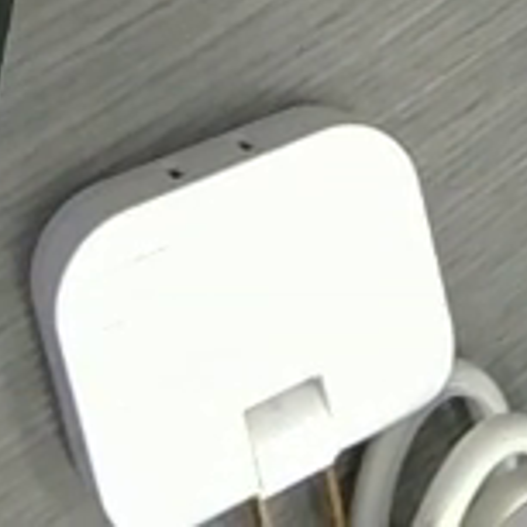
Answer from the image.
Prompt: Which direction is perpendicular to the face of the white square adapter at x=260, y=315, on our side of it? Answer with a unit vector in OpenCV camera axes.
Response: (0.38, 0.31, -0.87)

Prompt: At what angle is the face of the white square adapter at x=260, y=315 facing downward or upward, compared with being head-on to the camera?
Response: down by 21°

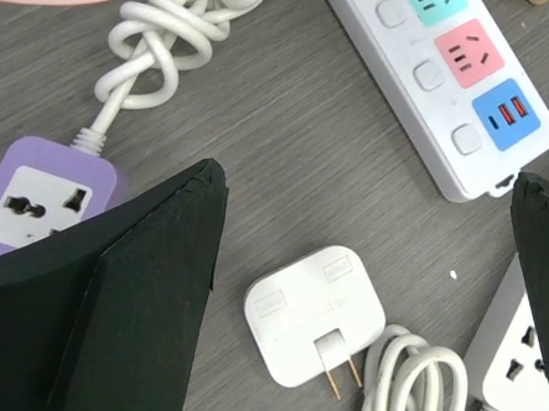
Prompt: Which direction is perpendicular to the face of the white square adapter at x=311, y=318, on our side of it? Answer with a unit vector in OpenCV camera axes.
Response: (0.09, -0.04, -0.99)

